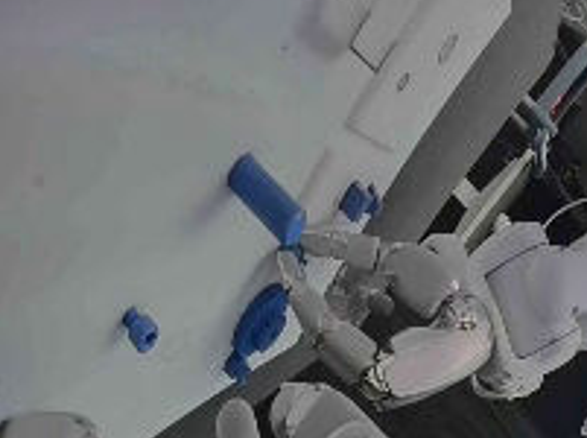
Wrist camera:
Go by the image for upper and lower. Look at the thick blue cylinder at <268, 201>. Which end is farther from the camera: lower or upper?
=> Upper.
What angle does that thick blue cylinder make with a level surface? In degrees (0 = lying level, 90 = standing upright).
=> 85 degrees.
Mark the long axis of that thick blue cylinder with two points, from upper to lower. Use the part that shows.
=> <236, 164> and <299, 239>
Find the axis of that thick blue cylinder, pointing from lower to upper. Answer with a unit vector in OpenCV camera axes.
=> (-0.66, -0.66, 0.36)
